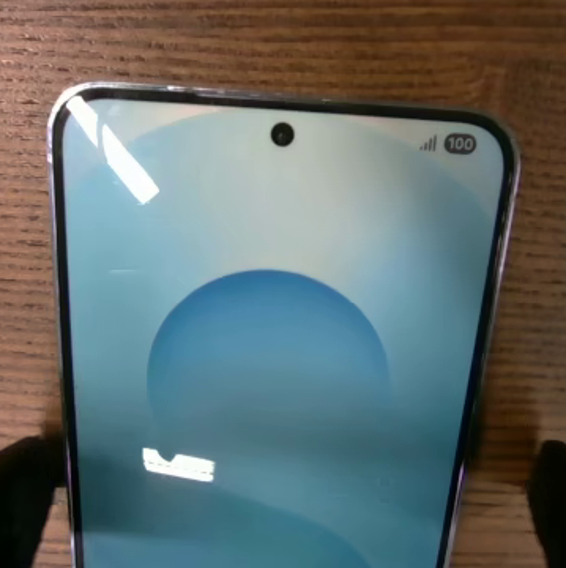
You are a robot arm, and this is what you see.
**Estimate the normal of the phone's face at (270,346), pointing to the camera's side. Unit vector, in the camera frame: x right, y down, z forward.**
(-0.02, 0.26, -0.97)

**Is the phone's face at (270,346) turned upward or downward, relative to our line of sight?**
down

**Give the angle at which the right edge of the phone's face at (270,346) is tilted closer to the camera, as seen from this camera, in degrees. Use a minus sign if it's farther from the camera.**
3

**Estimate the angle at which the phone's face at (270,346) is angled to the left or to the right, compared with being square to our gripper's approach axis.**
right by 1 degree

